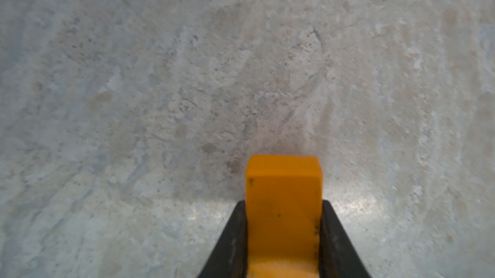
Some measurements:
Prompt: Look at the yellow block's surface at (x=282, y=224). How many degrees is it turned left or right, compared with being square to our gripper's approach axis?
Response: 1° right

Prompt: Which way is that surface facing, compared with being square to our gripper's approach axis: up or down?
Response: up

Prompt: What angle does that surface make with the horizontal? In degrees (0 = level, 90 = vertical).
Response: 6°

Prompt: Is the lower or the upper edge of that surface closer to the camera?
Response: the upper edge

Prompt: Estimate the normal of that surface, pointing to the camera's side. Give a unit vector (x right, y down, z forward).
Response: (-0.14, 0.33, -0.93)

